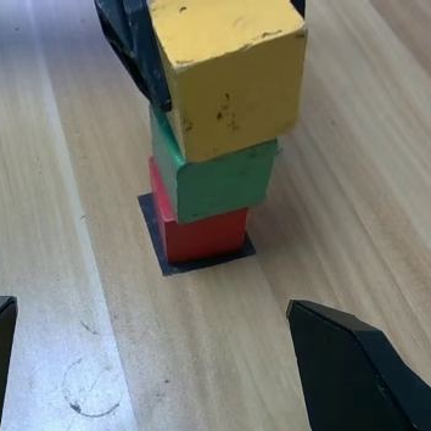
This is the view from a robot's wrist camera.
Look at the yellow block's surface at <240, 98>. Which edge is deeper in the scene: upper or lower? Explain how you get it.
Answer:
Normal (right, down, forward): (0.29, 0.73, -0.61)
Result: Lower
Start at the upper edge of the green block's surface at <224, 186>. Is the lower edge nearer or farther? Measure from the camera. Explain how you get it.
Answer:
Normal (right, down, forward): (0.31, 0.76, -0.57)
Result: Farther
